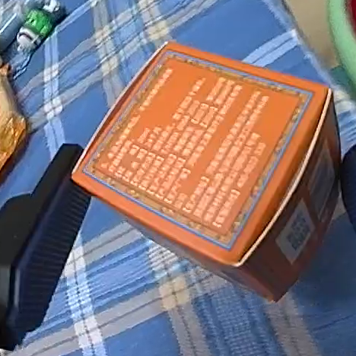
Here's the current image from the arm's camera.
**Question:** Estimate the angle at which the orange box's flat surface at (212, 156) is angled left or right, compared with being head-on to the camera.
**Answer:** 18° left

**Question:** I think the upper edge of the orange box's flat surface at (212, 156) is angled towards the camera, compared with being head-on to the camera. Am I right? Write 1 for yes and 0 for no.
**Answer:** 0

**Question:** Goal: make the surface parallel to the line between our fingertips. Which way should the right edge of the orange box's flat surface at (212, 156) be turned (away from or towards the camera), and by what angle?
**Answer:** turn it 16° away from the camera

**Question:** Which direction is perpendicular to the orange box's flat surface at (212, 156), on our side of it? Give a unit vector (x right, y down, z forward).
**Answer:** (-0.34, -0.37, -0.87)

